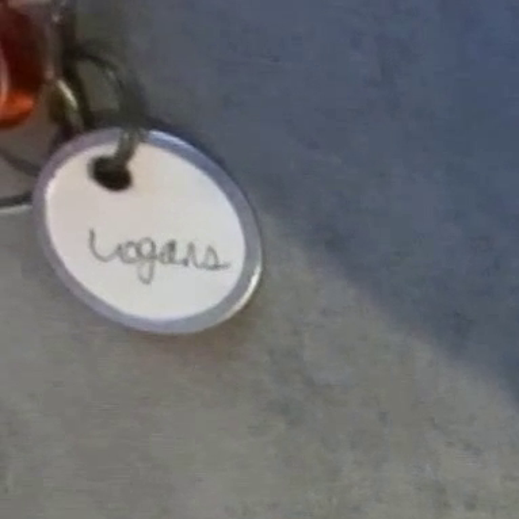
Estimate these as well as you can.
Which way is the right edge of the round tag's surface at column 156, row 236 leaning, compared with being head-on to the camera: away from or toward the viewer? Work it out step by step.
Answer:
Normal (right, down, forward): [-0.35, 0.20, -0.91]
Result: Toward
